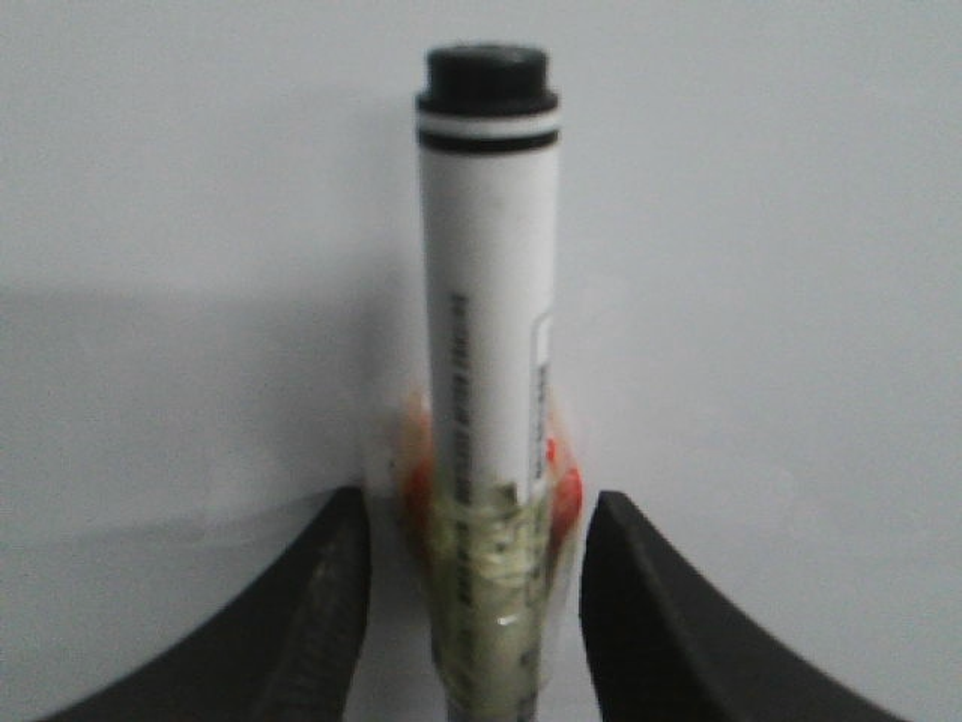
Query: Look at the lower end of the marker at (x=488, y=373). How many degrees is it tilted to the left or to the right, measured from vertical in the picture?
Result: 0°
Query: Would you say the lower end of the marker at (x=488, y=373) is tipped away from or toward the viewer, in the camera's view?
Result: away from the viewer
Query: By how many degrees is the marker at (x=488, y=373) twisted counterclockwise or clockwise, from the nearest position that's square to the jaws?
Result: 2° counterclockwise
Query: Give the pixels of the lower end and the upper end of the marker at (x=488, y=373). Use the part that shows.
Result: (x=486, y=721) and (x=490, y=45)
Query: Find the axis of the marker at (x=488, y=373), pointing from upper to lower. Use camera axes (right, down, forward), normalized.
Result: x=0.00, y=0.90, z=0.44
